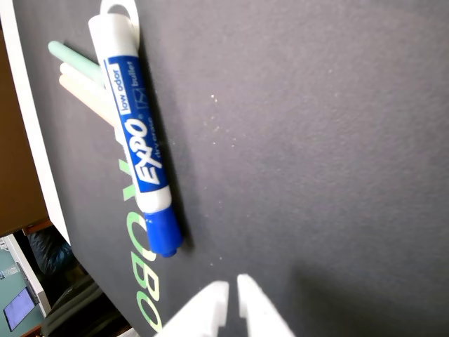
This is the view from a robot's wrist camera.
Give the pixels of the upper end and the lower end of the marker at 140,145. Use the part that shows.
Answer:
106,13 and 169,256
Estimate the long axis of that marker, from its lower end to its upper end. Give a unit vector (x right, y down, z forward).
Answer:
(-0.17, -0.96, -0.22)
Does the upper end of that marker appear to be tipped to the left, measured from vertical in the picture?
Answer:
Yes.
